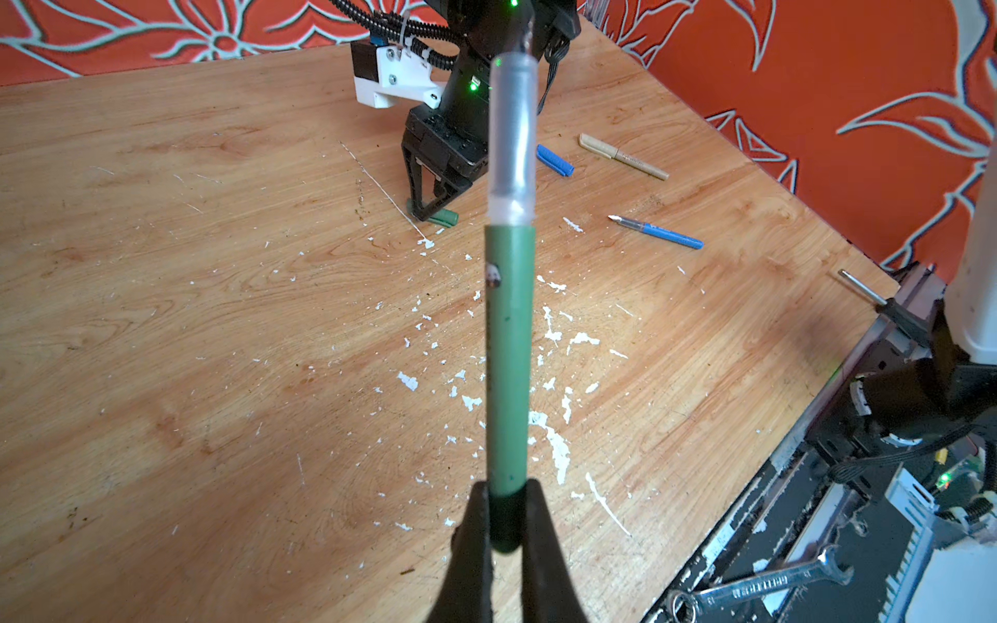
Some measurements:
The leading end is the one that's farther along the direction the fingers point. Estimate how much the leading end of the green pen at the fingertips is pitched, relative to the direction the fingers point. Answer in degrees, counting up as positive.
70

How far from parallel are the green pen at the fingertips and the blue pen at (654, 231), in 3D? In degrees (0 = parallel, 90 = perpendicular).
74 degrees.

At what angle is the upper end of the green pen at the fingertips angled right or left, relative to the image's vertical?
1 degree right.

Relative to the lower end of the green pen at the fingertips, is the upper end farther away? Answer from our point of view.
No.

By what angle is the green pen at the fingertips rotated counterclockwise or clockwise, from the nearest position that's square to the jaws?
1 degree clockwise.

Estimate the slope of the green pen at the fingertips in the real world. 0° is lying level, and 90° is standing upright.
38 degrees.

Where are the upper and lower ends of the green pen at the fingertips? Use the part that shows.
(511, 51) and (506, 552)

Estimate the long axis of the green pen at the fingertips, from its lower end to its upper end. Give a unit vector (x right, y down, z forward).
x=0.01, y=-0.99, z=-0.15

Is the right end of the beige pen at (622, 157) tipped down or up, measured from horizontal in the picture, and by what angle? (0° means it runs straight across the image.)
24 degrees down.

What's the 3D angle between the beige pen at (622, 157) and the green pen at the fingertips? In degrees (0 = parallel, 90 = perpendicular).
68 degrees.

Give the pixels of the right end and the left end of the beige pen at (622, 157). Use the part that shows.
(668, 177) and (578, 138)

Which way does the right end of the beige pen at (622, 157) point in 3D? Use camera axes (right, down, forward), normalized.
x=0.92, y=0.38, z=-0.01

